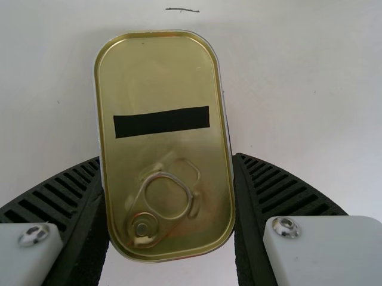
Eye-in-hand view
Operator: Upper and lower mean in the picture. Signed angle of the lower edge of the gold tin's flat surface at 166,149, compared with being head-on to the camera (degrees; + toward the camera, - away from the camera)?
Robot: 3
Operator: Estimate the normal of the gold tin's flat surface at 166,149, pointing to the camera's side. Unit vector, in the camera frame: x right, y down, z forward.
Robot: [0.15, -0.07, -0.99]
